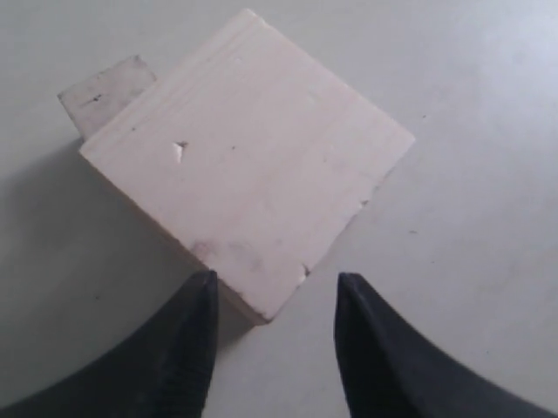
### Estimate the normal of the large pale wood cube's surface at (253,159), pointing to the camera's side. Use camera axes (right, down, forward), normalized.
[0.13, -0.25, -0.96]

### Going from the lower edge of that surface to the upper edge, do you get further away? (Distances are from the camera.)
Yes.

